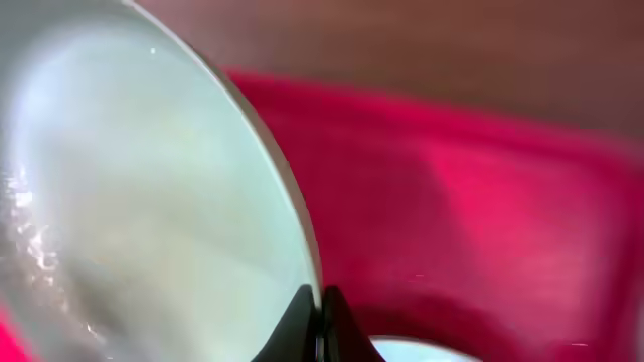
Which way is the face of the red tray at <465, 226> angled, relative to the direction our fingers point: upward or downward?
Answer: up
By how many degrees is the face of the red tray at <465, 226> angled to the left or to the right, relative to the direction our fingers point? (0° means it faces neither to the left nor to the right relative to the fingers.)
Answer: 6° left
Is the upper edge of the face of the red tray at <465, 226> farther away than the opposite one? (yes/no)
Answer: no
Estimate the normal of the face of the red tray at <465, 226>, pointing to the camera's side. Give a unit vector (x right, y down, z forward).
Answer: (-0.09, 0.08, -0.99)
